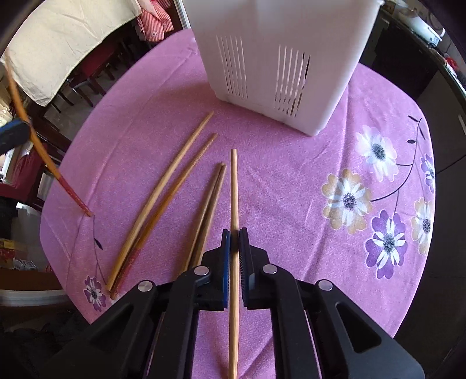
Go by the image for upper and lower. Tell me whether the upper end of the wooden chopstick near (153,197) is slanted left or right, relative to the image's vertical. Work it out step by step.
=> Ends: upper (213,111); lower (107,290)
Result: Right.
